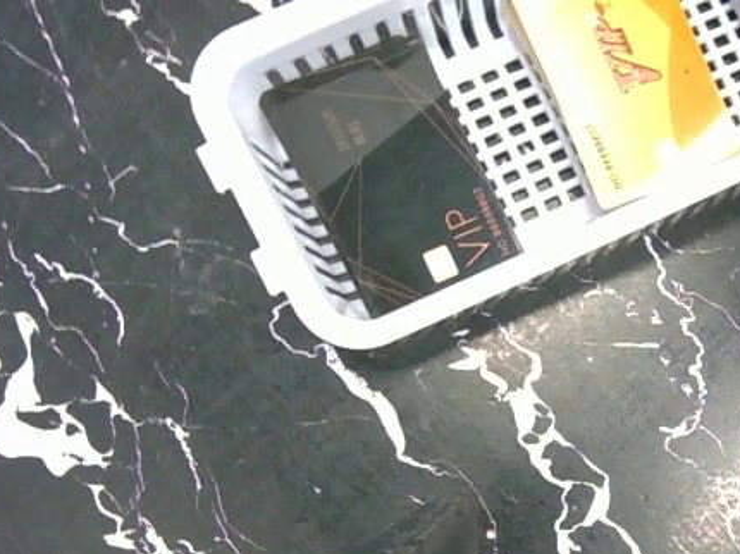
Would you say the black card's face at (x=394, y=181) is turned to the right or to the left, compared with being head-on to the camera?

left

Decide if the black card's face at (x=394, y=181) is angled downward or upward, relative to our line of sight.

up

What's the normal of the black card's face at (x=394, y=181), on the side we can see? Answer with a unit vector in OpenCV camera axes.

(-0.19, -0.18, -0.96)

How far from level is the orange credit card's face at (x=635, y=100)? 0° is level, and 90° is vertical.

0 deg

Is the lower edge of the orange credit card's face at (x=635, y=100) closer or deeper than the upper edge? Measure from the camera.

closer

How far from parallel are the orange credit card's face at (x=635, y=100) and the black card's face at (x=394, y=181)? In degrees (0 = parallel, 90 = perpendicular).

0 deg

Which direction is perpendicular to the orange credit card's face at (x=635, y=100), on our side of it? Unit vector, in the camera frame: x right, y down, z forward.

(-0.19, -0.18, -0.96)

